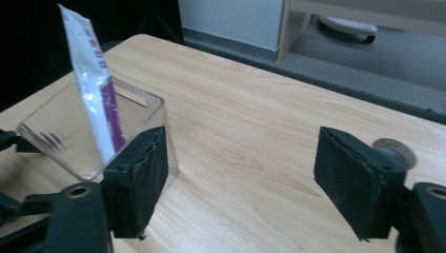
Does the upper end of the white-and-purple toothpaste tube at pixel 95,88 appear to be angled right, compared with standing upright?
Yes.
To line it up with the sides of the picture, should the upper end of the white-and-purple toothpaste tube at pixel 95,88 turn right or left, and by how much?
Turn it 16° right.
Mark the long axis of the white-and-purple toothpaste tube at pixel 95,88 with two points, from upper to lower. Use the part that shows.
72,4 and 115,160
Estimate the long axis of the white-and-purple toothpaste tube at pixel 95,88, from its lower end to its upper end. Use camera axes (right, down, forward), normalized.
x=-0.14, y=-0.96, z=-0.26
